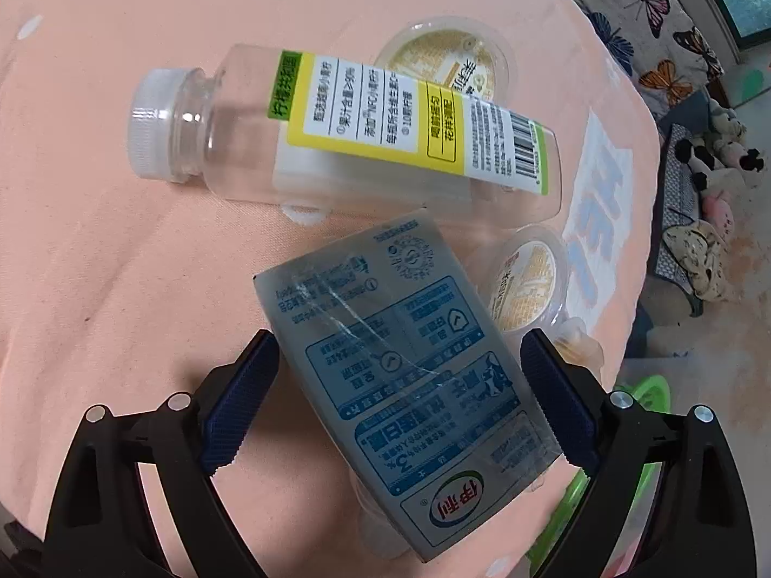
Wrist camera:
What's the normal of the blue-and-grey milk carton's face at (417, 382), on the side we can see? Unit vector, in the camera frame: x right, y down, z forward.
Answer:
[0.26, -0.25, -0.93]
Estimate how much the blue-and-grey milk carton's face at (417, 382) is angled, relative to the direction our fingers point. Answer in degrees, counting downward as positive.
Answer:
-38
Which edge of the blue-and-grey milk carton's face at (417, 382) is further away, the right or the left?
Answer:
Right
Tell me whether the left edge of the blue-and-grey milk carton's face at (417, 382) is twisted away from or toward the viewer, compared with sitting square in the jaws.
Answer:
Toward
